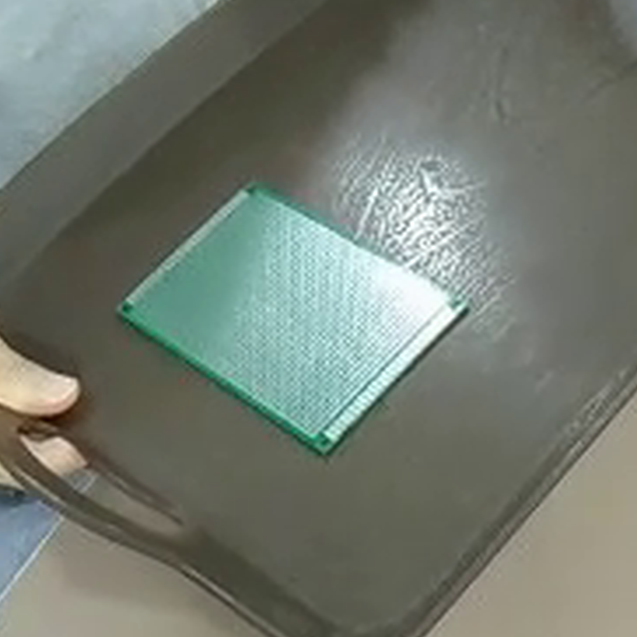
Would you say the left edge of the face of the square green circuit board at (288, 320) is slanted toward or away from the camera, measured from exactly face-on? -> Away
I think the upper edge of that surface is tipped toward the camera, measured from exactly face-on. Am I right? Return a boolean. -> False
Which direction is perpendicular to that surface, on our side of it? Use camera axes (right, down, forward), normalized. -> x=-0.21, y=-0.61, z=-0.76
